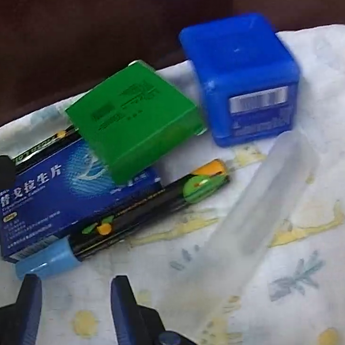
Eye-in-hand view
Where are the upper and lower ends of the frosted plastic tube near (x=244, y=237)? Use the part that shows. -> (x=305, y=136) and (x=168, y=328)
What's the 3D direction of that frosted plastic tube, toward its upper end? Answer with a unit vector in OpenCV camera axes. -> x=0.60, y=-0.77, z=0.22
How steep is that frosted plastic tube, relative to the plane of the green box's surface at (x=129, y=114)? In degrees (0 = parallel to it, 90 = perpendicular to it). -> 6°.
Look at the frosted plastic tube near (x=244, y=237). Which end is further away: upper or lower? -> Upper.
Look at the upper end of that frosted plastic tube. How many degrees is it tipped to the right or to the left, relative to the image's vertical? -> Right by 35°.
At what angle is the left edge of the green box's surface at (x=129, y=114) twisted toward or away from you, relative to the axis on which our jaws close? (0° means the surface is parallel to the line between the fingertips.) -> Away by 26°.
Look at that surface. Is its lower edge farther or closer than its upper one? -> Closer.
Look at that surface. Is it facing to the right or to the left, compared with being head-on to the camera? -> Left.
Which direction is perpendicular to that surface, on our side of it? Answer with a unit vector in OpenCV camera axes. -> x=-0.16, y=-0.50, z=-0.85
